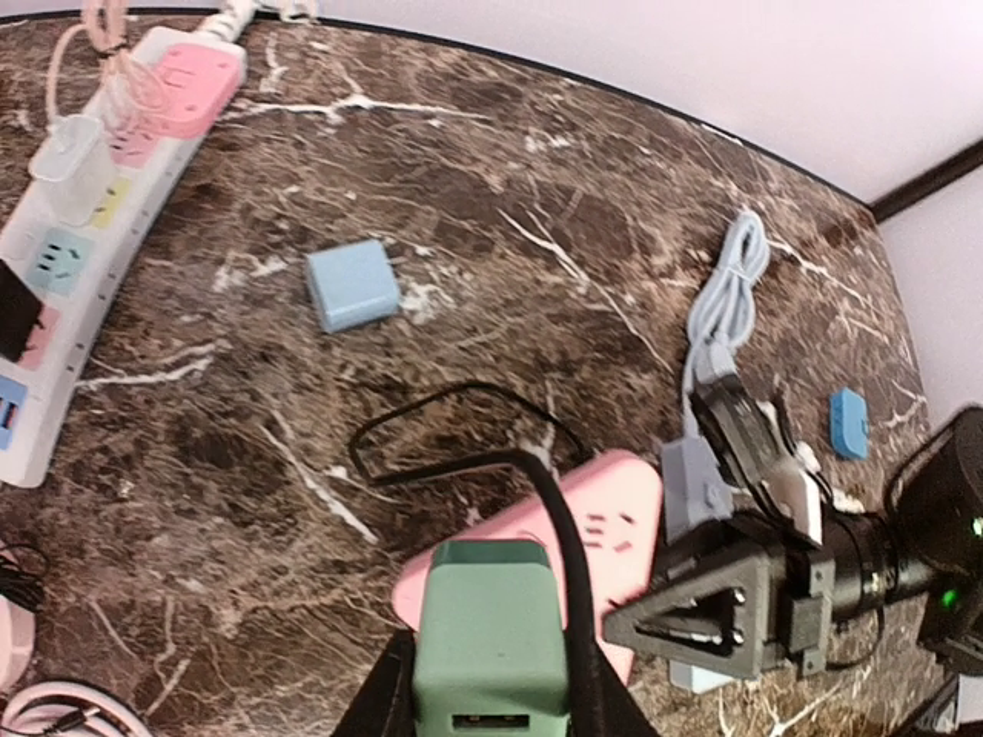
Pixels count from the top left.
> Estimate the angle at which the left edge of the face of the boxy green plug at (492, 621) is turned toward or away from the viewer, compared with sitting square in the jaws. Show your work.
Normal (right, down, forward): (-0.03, -0.97, -0.23)
Line between the fingertips: (1.00, -0.02, 0.01)
Result: 1 degree away from the viewer
